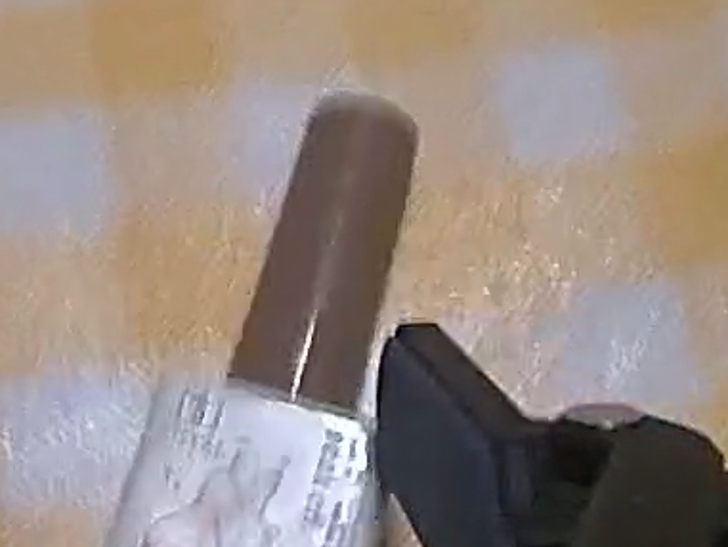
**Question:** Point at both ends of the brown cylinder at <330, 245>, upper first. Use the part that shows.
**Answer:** <371, 95> and <288, 395>

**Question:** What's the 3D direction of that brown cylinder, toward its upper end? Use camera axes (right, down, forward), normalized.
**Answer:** x=0.23, y=-0.89, z=0.38

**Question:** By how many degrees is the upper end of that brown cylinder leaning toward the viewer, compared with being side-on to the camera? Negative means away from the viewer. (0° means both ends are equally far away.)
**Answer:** -23

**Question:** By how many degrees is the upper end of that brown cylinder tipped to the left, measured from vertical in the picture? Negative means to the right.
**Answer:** -16

